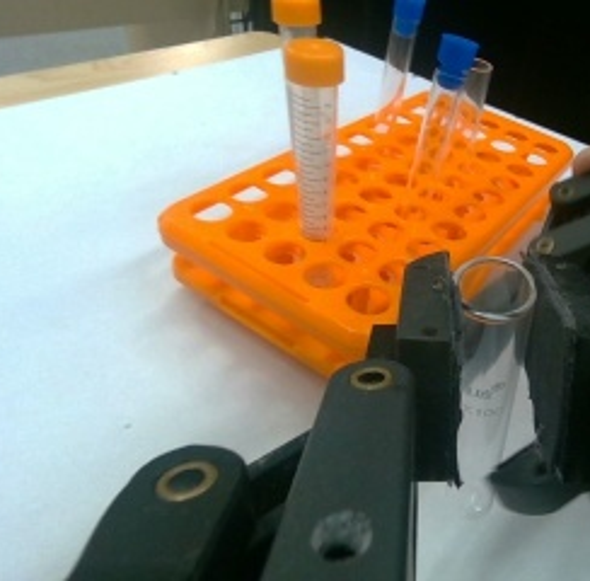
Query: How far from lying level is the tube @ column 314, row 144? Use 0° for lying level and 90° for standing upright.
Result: 87 degrees.
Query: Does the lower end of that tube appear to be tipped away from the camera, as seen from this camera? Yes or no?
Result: Yes.
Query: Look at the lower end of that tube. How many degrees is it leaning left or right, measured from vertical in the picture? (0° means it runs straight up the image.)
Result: 1 degree right.
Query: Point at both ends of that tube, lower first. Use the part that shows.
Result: column 316, row 240 and column 312, row 38
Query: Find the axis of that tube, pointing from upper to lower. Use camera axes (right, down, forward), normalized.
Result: [0.04, 0.72, 0.70]
